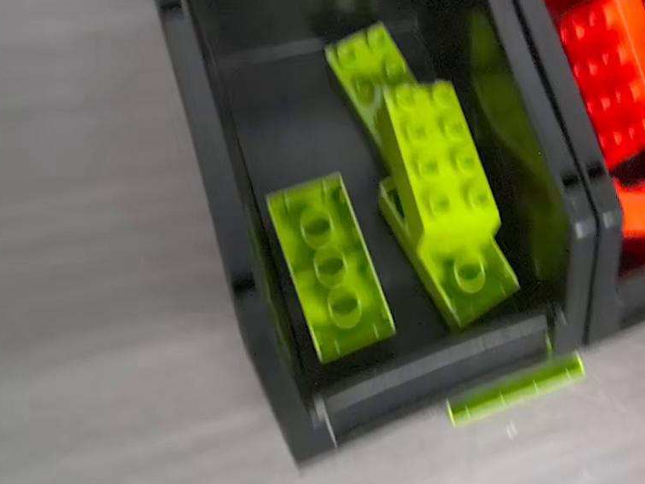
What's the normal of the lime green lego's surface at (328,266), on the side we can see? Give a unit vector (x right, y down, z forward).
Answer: [-0.04, -0.24, -0.97]
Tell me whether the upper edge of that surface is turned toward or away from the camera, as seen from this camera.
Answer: away
